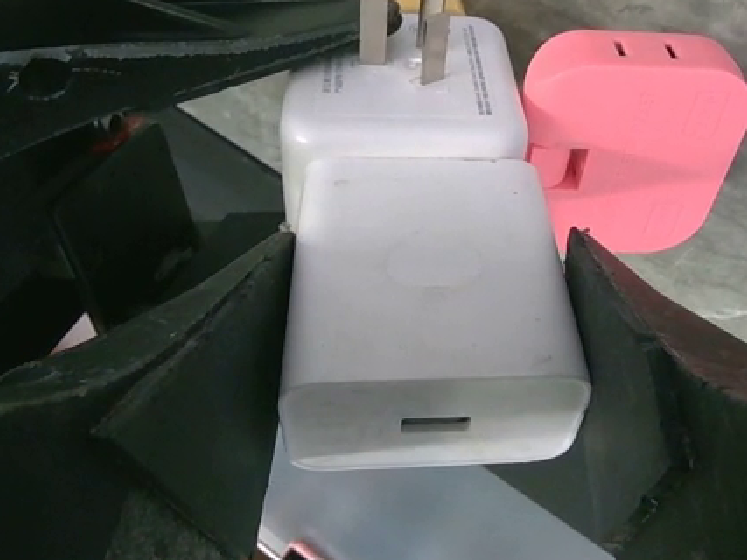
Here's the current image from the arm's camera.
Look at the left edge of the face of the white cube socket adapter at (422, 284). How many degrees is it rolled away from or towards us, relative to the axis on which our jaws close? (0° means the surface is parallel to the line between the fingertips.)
towards by 5 deg
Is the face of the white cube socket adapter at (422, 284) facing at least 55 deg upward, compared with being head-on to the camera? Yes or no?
no
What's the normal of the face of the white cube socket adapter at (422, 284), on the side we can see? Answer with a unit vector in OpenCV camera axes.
[-0.01, -0.55, -0.84]
